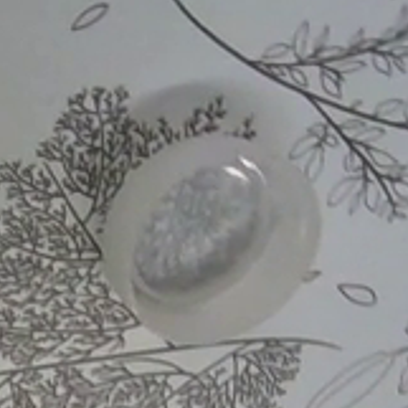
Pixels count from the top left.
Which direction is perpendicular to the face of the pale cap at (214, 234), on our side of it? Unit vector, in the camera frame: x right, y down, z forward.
(0.45, 0.32, -0.83)

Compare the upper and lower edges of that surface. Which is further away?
The lower edge.

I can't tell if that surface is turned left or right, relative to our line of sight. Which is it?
Right.

